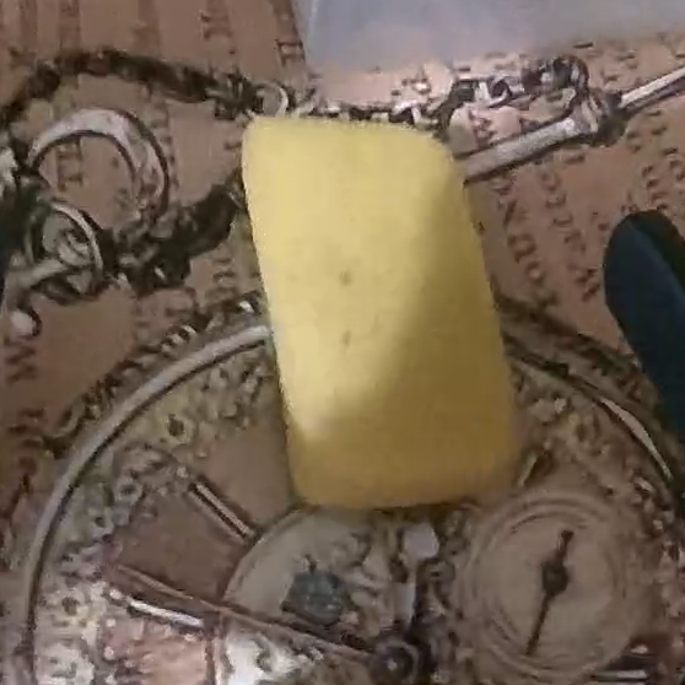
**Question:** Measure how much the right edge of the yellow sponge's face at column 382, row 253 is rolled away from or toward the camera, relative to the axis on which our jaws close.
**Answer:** Away from the camera by 5 degrees.

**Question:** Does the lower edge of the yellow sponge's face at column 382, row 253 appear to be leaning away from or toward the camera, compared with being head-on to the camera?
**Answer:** Toward the camera.

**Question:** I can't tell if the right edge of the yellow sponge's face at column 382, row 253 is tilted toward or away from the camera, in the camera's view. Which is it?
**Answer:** Away from the camera.

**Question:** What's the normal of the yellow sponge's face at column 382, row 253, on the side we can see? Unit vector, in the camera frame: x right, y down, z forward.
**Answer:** (0.14, -0.34, -0.93)

